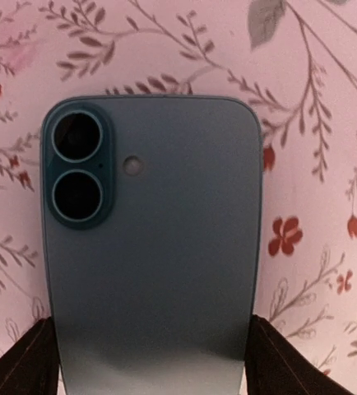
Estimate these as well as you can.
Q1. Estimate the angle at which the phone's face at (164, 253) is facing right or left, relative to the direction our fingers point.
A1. right by 3°

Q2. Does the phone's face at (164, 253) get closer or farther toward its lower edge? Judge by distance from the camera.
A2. farther

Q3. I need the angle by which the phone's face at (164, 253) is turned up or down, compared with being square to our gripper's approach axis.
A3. up by 21°

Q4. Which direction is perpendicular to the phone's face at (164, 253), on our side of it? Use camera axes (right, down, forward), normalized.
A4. x=0.14, y=0.10, z=-0.99

